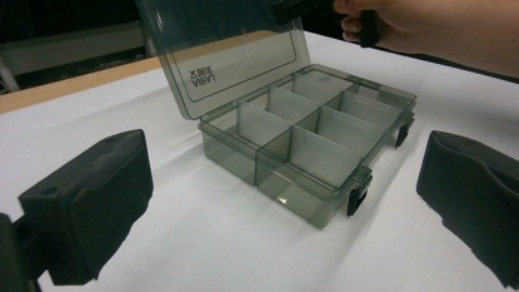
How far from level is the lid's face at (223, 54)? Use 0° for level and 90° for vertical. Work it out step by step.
Normal (right, down, forward): (0.64, -0.05, -0.76)
Up: (0.05, -0.80, -0.60)
Result: 58 degrees
